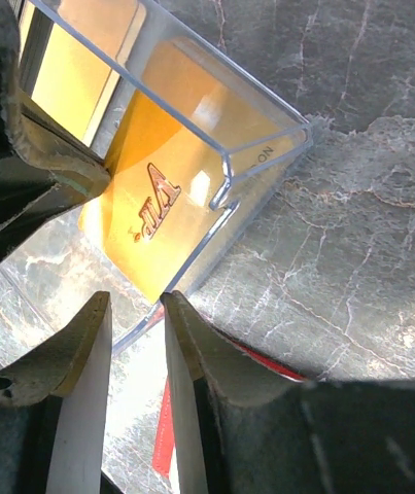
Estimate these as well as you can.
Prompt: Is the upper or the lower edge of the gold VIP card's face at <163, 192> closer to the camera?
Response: the upper edge

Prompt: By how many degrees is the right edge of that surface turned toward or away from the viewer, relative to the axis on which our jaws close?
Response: 36° toward the viewer

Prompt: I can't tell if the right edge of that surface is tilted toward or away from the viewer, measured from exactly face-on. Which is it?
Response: toward the viewer

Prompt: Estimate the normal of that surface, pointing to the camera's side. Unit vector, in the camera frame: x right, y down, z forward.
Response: [-0.47, 0.35, -0.81]

